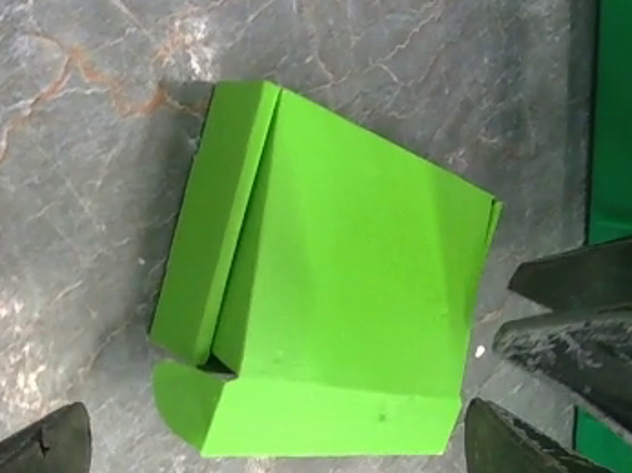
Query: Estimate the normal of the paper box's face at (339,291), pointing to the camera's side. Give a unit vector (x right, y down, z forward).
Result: (0.72, 0.03, -0.70)
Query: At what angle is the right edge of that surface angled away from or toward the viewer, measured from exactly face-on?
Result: 48° away
